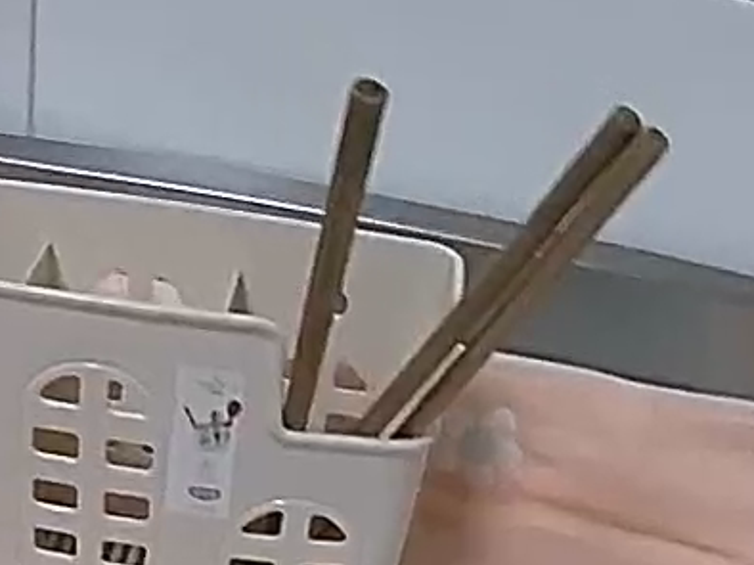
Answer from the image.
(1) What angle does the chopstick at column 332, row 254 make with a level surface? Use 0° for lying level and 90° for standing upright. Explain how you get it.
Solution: Ends: upper column 369, row 78; lower column 292, row 429
Axis, lower to upper (right, down, forward): x=0.17, y=-0.61, z=-0.77
Up: x=0.17, y=-0.87, z=-0.46
Result: 67°.
